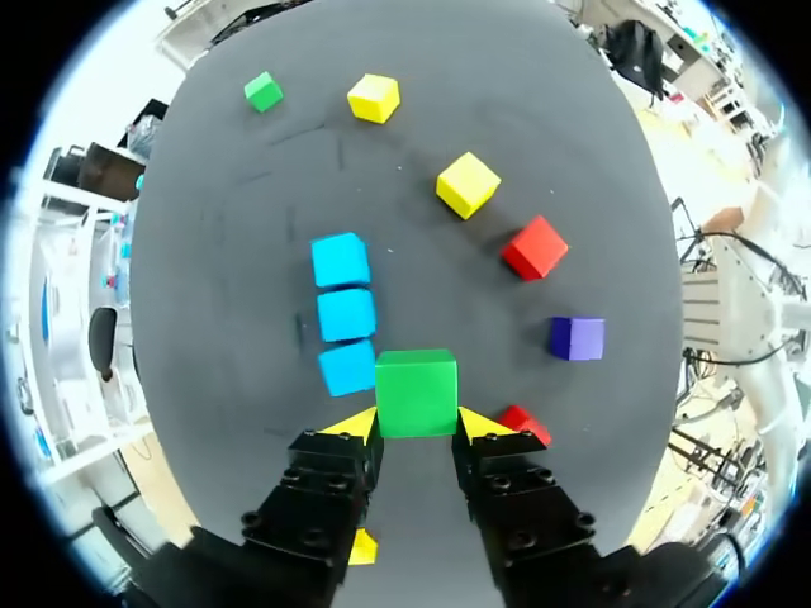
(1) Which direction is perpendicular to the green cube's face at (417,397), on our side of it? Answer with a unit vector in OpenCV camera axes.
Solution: [-0.02, -0.07, -1.00]
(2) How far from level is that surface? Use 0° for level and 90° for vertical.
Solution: 5 degrees
